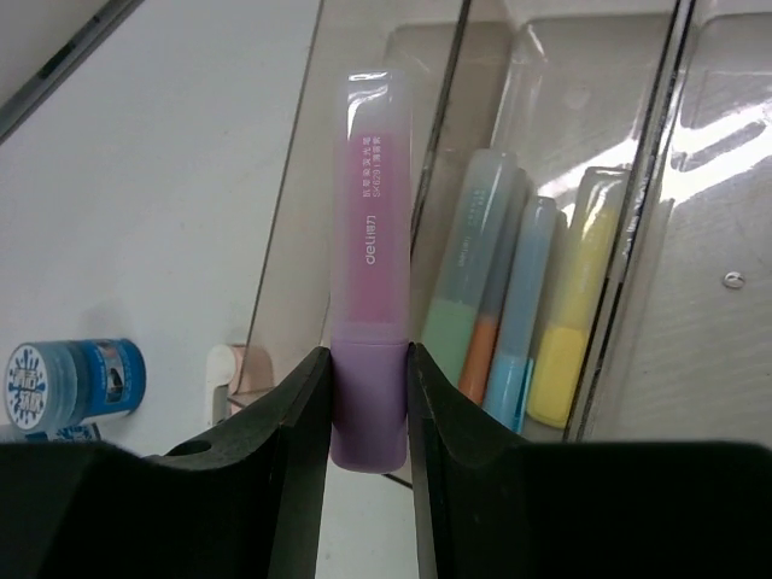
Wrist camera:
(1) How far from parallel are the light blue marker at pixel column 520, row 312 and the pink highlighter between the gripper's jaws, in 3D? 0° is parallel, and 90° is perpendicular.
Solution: 8°
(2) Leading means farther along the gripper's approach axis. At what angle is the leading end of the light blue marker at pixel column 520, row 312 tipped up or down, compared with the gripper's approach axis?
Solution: 42° up
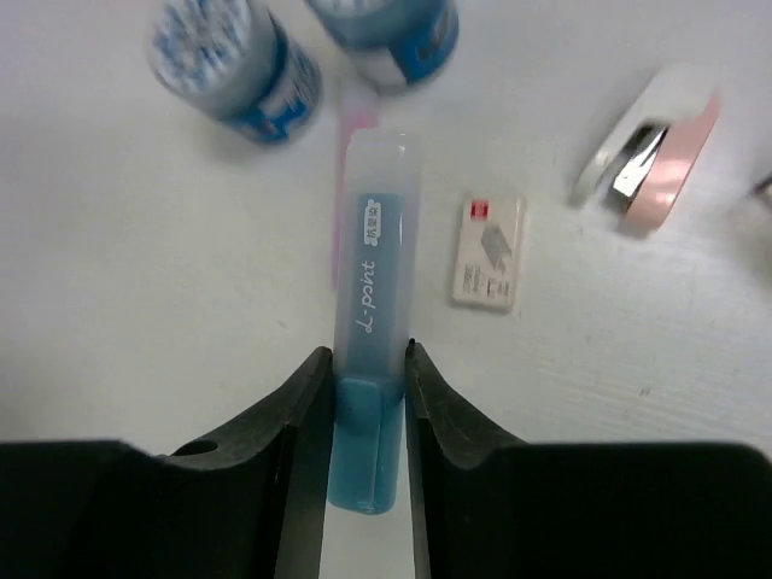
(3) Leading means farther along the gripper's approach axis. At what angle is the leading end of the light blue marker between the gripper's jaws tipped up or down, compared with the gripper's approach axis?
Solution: 40° up
